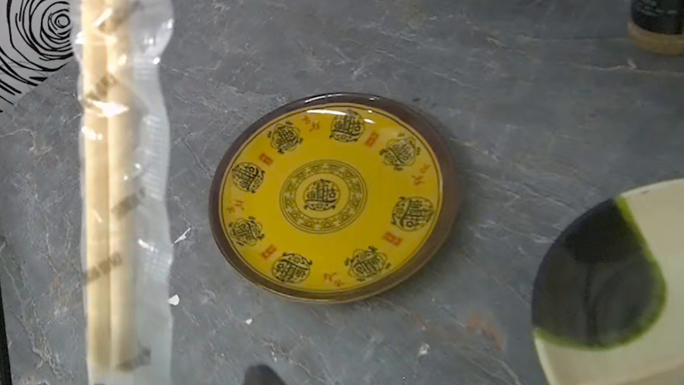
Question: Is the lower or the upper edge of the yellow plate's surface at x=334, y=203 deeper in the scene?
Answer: upper

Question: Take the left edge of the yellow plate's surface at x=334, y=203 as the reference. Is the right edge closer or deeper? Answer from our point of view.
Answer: closer

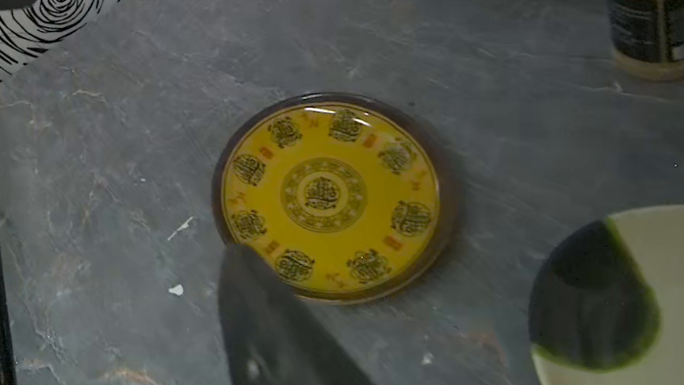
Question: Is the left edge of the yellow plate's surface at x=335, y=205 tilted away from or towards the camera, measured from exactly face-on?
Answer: away

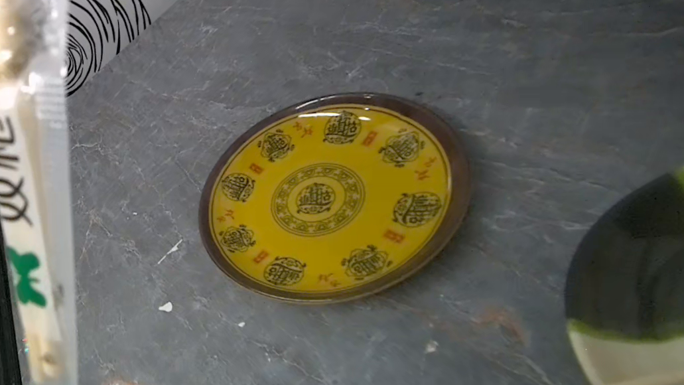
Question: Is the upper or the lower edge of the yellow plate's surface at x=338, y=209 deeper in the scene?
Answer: upper

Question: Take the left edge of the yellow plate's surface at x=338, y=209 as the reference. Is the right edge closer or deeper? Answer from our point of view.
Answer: closer

